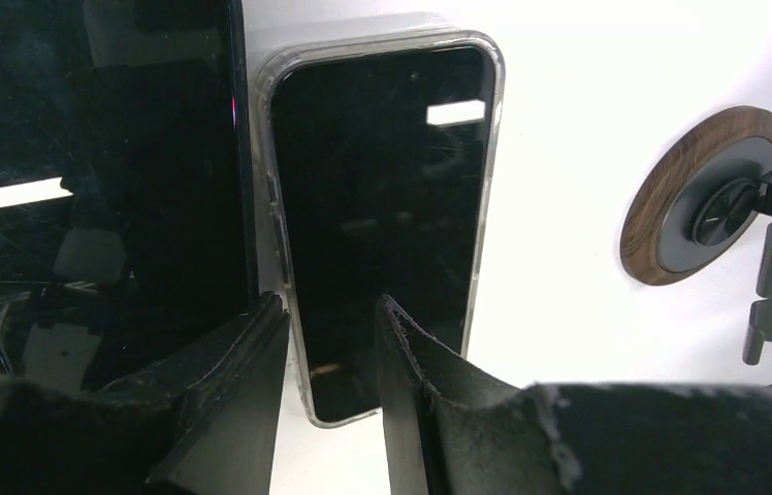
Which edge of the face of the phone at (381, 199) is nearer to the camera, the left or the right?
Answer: the left edge
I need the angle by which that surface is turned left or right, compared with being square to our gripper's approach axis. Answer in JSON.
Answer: {"direction": "right", "degrees": 22}
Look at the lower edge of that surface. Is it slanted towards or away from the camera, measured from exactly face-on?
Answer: away
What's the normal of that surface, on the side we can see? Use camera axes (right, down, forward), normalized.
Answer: [0.41, 0.50, -0.76]
